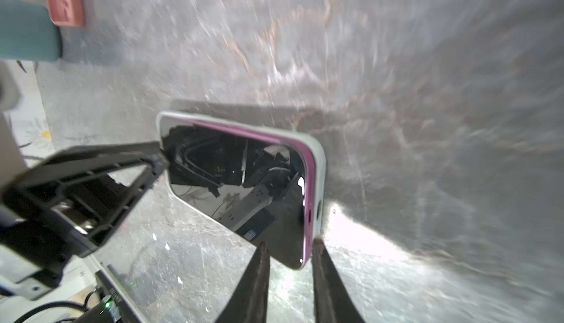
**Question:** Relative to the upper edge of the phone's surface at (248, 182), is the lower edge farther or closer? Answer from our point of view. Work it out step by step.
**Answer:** Normal (right, down, forward): (-0.55, 0.30, -0.78)
Result: Farther

